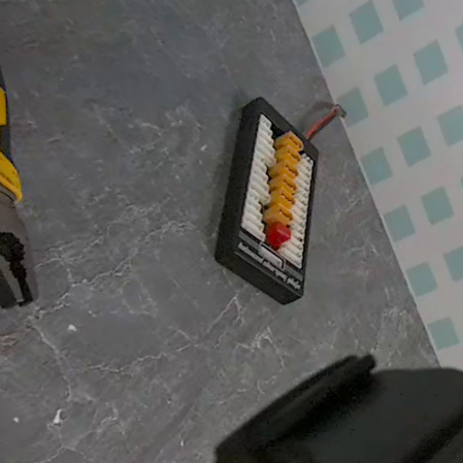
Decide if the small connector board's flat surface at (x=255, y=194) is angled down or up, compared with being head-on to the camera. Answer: up
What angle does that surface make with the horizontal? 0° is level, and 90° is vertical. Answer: 2°
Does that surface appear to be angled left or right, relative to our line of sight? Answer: right
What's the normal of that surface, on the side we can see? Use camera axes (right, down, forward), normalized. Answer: x=0.65, y=-0.37, z=-0.66
